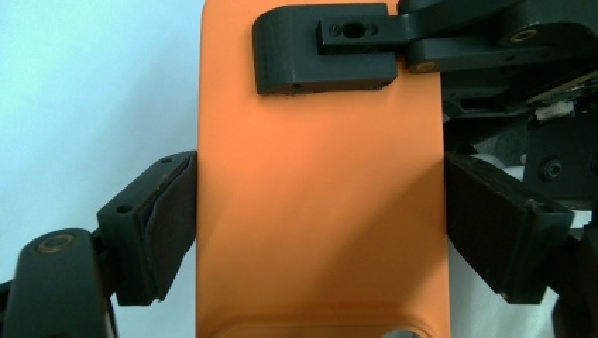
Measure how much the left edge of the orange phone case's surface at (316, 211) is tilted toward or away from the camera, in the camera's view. 5 deg toward
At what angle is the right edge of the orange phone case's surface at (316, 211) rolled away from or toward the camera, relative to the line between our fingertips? 2 deg away
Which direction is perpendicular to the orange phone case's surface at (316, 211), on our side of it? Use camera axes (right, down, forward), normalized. (0.03, -0.07, -1.00)
